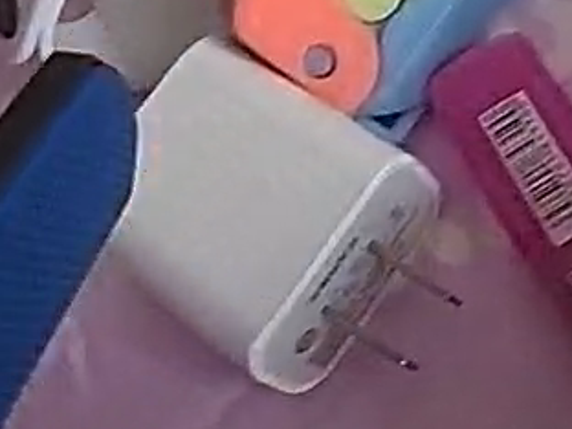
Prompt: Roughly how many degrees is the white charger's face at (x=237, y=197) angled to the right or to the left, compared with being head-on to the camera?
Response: 25° to the left

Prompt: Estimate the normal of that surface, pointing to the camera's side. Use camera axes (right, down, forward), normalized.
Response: (-0.36, -0.31, -0.88)

